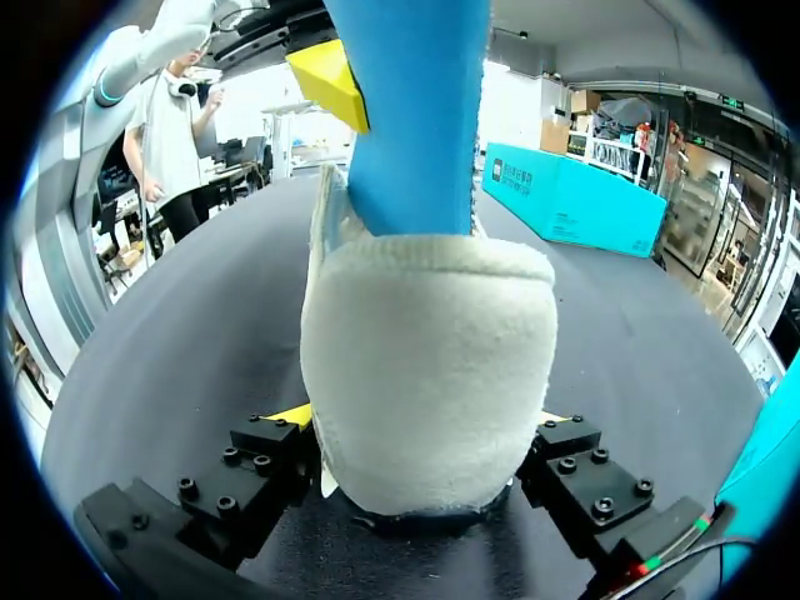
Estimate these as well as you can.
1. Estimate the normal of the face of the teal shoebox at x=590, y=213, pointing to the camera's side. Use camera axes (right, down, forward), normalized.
(0.01, 0.60, -0.80)
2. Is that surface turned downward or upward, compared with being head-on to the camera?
down
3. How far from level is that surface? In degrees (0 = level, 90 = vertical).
90°
